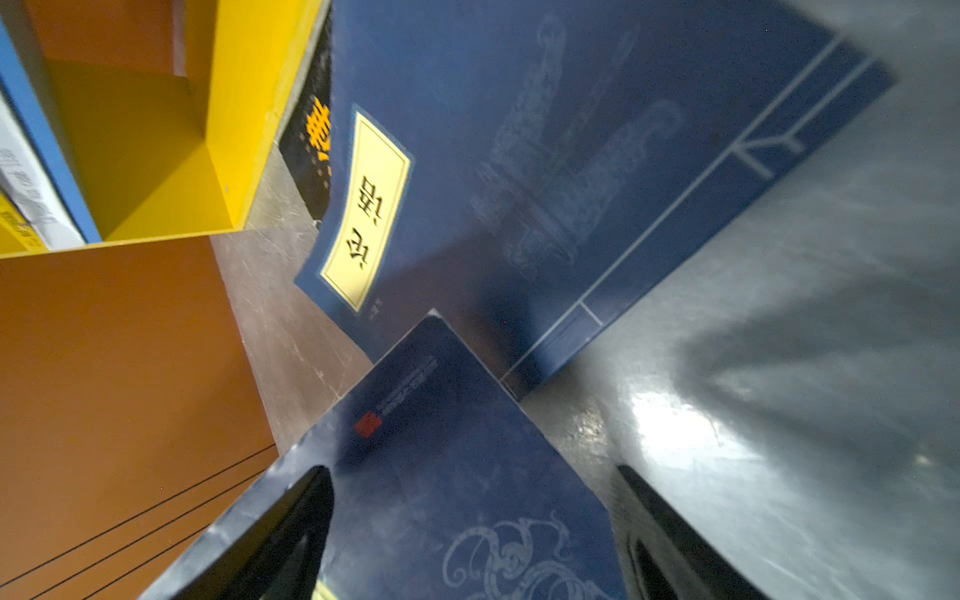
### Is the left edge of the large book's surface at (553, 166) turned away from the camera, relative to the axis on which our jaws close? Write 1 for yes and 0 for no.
1

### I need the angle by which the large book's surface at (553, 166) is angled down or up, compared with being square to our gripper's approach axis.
down by 2 degrees

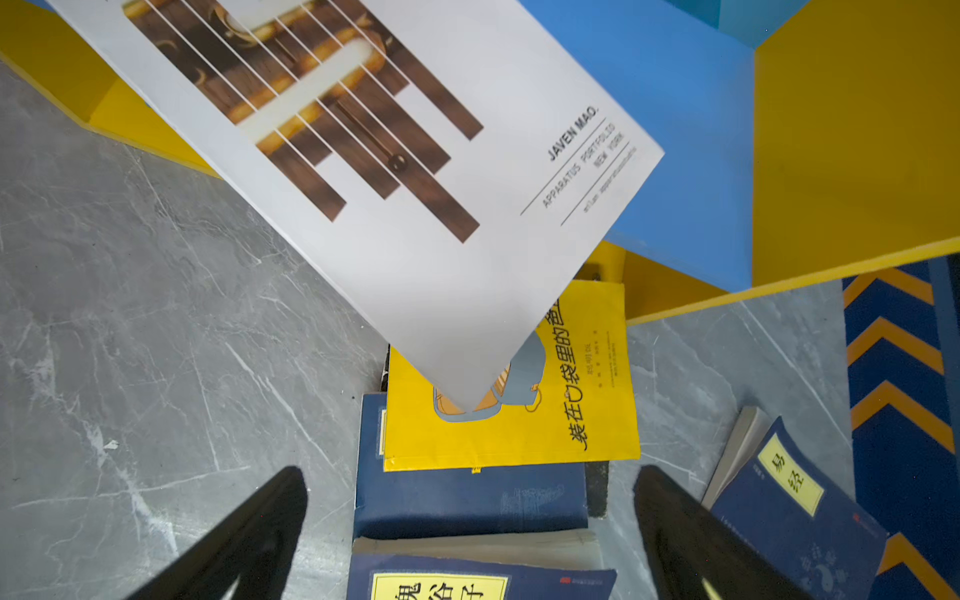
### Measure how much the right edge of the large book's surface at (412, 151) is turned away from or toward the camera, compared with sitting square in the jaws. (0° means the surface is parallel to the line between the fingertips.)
away by 11 degrees

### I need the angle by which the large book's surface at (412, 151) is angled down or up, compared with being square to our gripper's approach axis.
up by 39 degrees

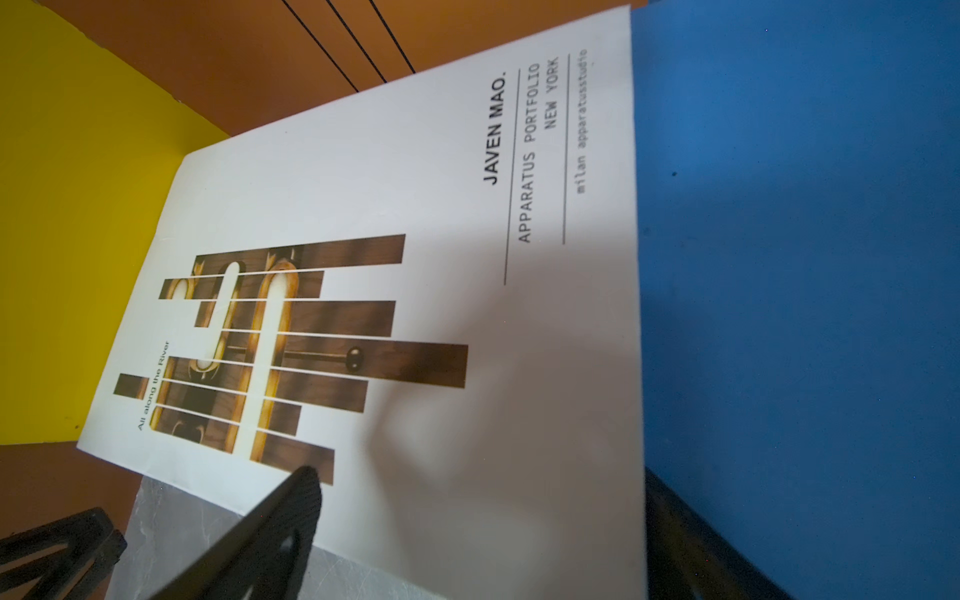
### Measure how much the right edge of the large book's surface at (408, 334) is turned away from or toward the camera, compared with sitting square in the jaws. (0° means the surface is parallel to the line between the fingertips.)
toward by 24 degrees

